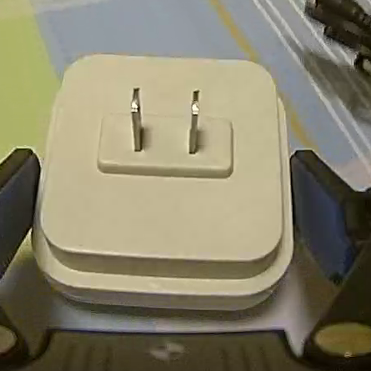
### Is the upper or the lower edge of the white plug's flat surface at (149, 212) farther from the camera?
The upper edge.

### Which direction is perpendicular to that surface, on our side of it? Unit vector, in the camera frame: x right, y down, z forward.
x=0.04, y=-0.39, z=-0.92

